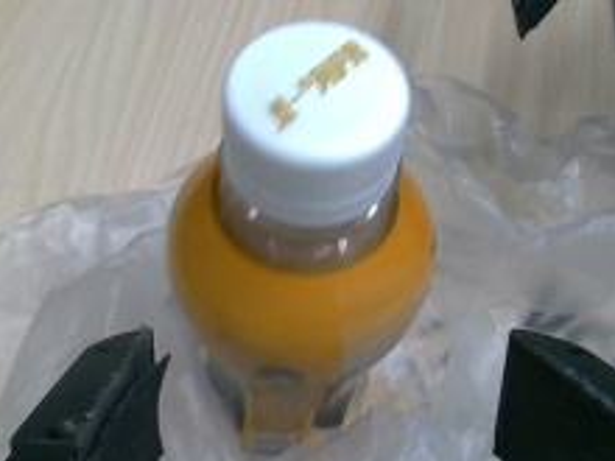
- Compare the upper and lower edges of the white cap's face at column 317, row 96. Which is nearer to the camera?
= lower
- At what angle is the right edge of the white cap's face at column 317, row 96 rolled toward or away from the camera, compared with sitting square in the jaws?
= away by 1 degree
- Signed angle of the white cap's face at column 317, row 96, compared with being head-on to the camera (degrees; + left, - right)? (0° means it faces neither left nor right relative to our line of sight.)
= -5
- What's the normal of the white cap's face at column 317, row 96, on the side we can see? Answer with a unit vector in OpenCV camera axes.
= x=0.06, y=-0.51, z=-0.86
